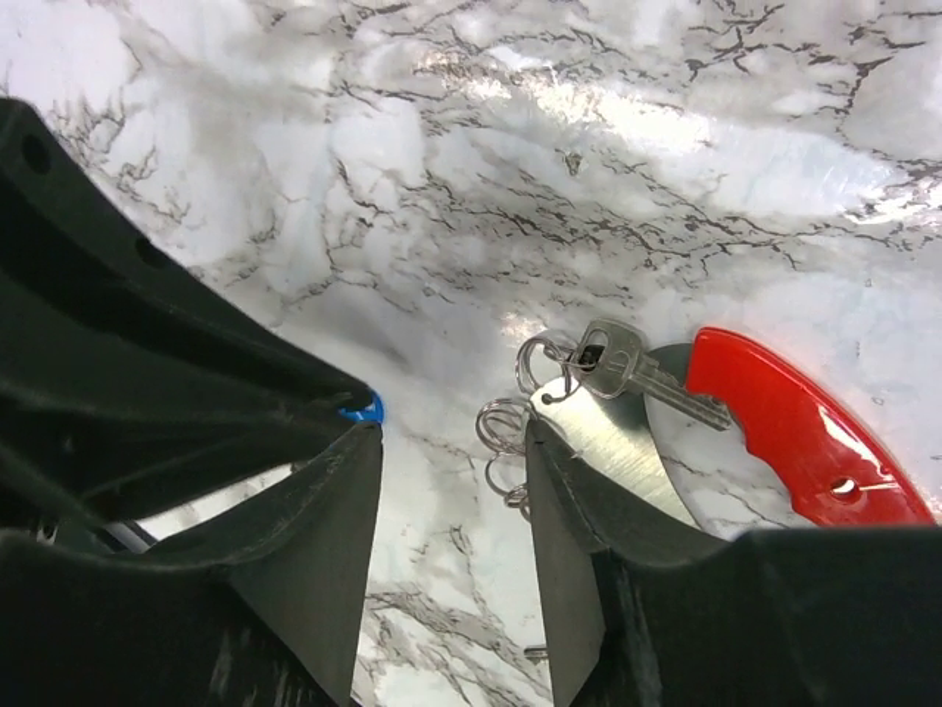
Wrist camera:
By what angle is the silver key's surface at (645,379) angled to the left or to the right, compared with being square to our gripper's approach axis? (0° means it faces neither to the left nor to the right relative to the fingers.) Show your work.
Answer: Normal (right, down, forward): [-0.42, 0.29, -0.86]
Fingers: [0.00, -0.76, 0.65]
Result: left by 28°
